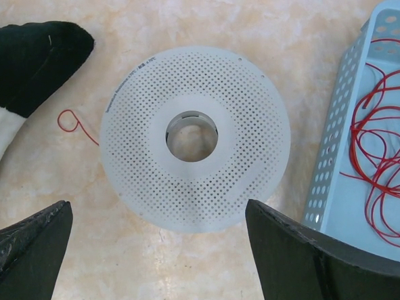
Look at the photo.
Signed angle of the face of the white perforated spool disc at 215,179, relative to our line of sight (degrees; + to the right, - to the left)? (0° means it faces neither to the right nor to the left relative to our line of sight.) 3
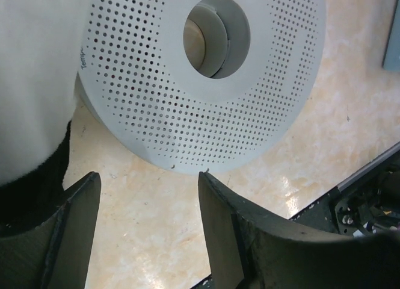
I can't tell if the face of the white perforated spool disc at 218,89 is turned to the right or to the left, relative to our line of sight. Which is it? to the right
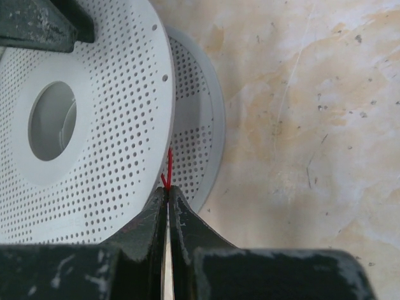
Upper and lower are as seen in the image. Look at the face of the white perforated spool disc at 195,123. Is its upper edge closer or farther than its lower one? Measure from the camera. farther
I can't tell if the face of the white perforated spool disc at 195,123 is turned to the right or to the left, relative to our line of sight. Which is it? to the left
